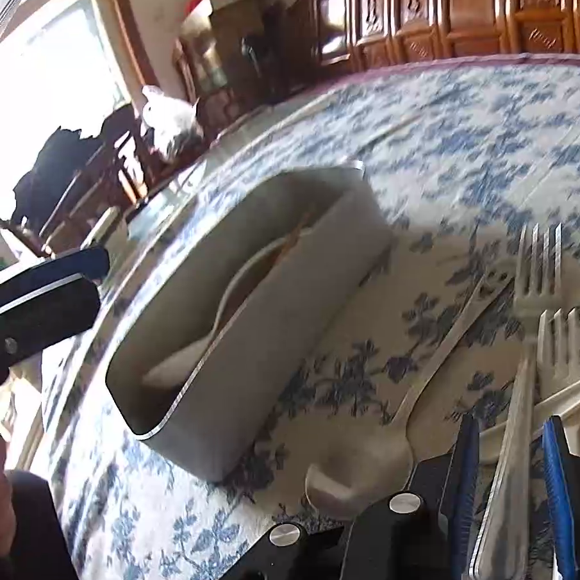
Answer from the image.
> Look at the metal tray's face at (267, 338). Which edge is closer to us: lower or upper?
the upper edge
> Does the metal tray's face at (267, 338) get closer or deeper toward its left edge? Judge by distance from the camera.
closer
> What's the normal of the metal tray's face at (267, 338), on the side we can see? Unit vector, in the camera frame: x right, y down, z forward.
(0.61, 0.16, -0.77)
